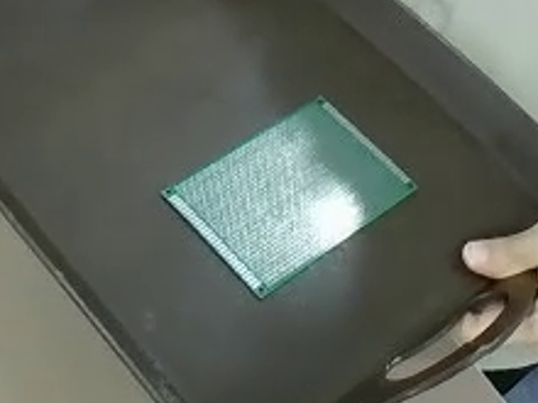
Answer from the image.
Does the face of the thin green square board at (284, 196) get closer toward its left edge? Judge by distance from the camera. yes
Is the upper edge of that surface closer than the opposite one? no
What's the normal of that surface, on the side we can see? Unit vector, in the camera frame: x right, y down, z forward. (0.15, -0.58, -0.80)
